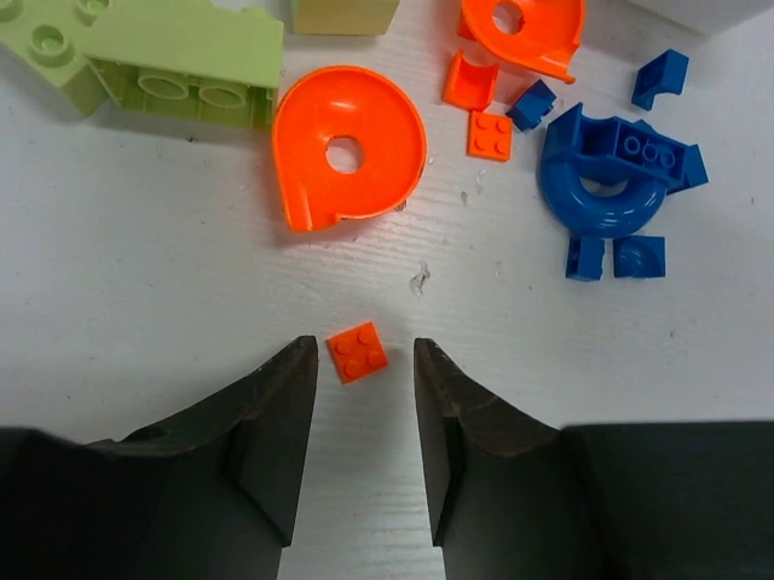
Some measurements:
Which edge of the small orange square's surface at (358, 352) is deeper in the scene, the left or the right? the right edge
